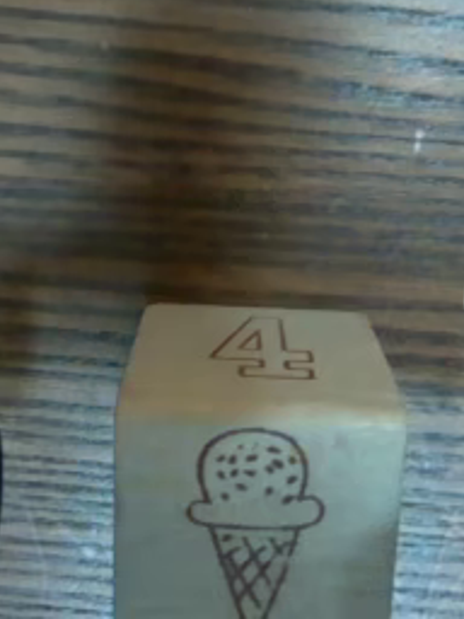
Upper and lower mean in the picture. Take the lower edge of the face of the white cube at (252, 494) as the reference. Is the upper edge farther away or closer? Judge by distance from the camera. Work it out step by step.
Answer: Normal (right, down, forward): [0.03, 0.27, -0.96]
Result: Closer.
